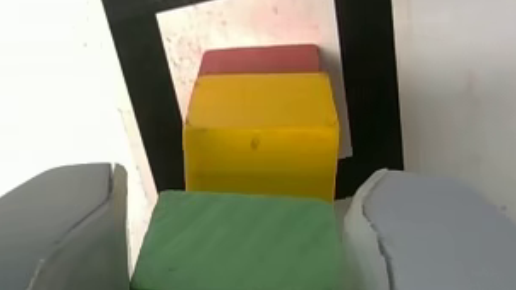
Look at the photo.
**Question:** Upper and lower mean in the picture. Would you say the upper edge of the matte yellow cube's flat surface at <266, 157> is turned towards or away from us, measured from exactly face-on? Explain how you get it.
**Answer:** Normal (right, down, forward): (-0.04, 0.40, -0.92)
Result: towards us

